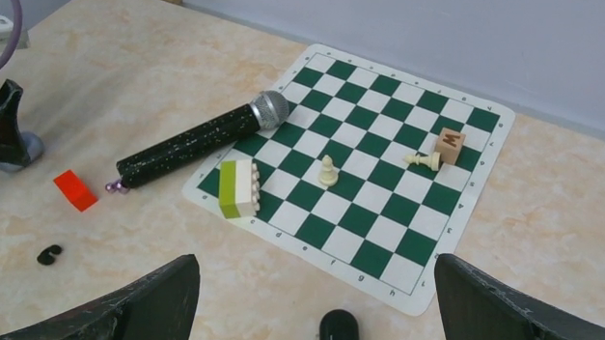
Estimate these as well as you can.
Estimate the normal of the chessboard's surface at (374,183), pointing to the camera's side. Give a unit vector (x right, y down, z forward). [-0.10, -0.60, -0.79]
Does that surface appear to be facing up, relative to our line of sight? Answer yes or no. yes
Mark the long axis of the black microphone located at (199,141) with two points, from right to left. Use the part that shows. (287,101) and (103,184)
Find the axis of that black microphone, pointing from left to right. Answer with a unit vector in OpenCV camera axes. [0.89, -0.43, 0.16]
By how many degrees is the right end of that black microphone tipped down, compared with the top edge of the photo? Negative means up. -24
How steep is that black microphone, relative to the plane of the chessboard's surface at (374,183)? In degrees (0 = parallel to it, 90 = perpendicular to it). 3°
